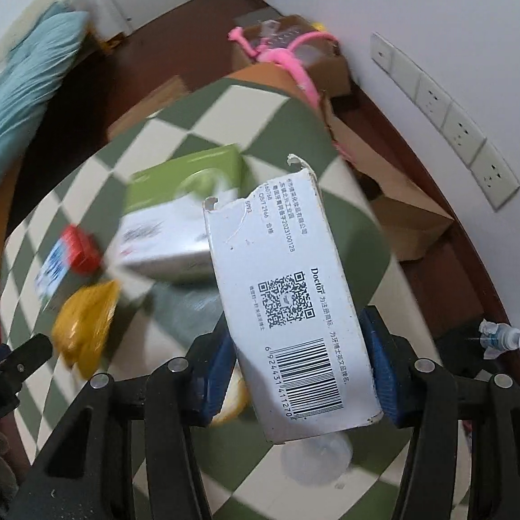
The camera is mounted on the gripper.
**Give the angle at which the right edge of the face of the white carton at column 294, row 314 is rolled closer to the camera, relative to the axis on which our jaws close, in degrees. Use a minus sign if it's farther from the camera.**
5

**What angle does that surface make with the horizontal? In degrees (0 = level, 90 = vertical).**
6°

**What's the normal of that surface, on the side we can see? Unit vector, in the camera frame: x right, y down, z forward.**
(-0.23, -0.16, -0.96)

